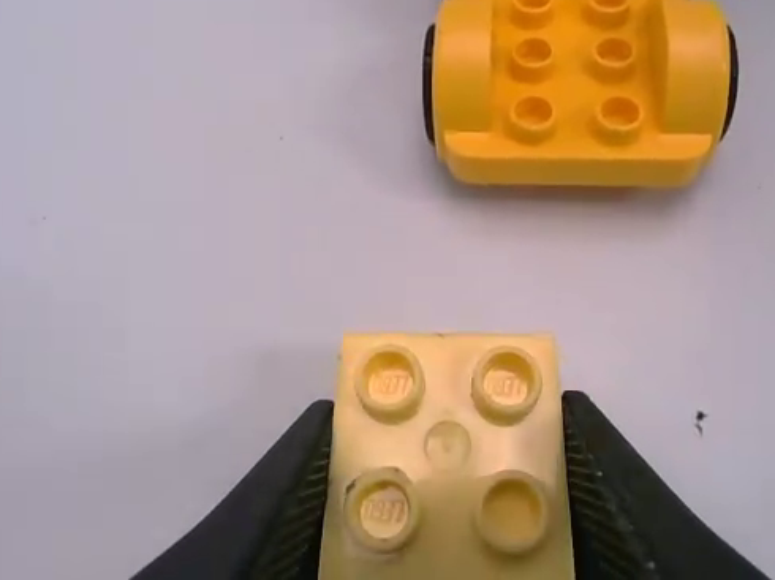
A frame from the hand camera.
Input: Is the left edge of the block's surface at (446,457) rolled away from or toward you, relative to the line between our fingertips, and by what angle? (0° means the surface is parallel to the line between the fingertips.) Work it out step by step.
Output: Normal (right, down, forward): (-0.13, -0.37, -0.92)
Line between the fingertips: (1.00, 0.00, -0.10)
Result: 2° away from me.
